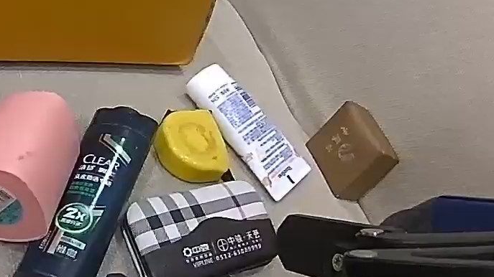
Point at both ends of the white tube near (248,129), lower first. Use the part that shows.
(293,190) and (200,69)
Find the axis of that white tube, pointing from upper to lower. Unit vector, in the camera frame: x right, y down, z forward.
(0.63, 0.78, -0.01)
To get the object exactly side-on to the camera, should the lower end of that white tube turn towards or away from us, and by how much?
turn it away from us by 2°
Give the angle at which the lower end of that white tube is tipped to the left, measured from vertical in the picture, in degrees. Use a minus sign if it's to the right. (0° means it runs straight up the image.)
-38
